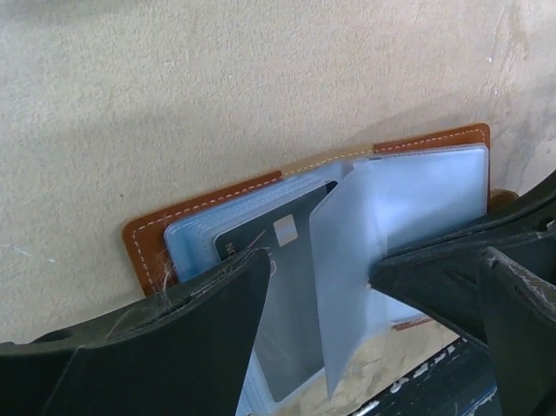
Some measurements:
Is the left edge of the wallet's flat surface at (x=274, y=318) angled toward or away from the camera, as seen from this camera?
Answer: Toward
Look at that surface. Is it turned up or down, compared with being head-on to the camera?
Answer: Down
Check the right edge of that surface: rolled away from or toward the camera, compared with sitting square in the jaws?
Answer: Away
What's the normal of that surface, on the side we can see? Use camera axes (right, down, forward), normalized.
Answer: (0.35, 0.31, -0.88)
